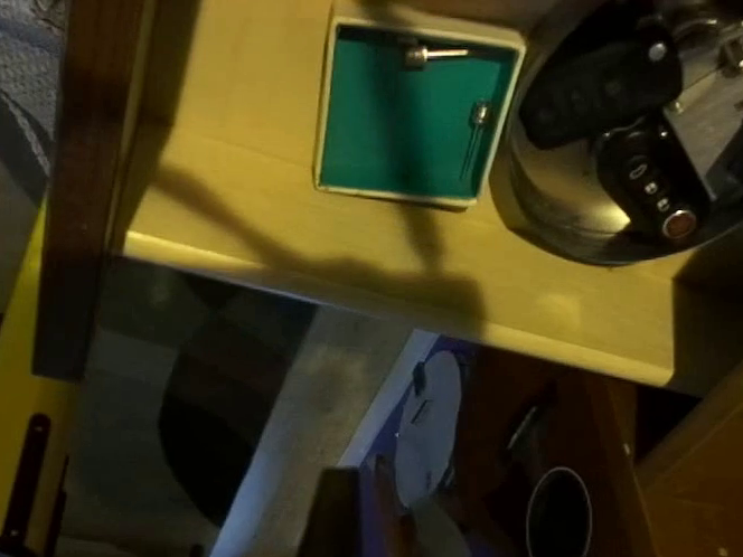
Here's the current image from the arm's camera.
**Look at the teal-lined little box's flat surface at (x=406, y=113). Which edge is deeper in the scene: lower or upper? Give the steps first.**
Normal (right, down, forward): x=0.02, y=0.59, z=-0.81
Result: The lower edge.

